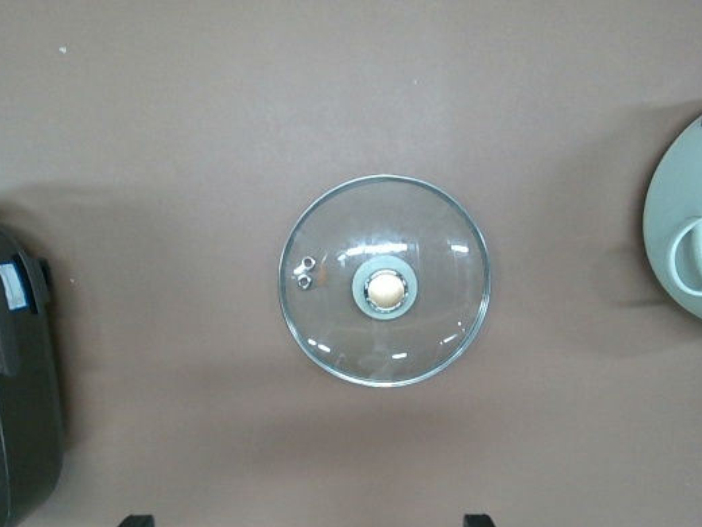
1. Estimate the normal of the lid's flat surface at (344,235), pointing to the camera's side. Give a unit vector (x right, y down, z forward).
[0.01, 0.05, -1.00]
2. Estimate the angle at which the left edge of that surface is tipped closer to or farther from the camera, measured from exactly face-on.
0 deg
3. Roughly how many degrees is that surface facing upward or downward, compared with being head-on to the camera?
0 deg
